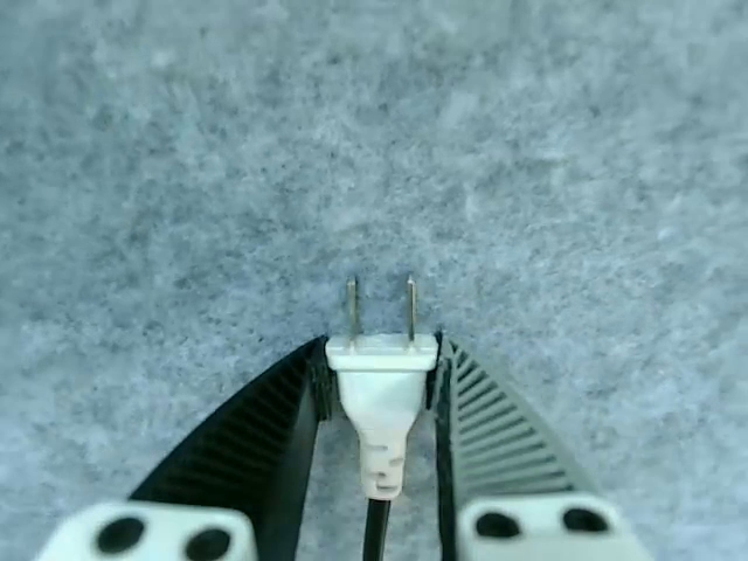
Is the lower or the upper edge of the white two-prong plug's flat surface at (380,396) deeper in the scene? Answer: lower
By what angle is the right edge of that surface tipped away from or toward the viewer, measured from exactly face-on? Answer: 0°
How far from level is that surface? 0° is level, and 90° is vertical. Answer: 6°
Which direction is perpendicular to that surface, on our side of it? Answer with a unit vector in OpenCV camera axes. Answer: [-0.01, 0.41, -0.91]
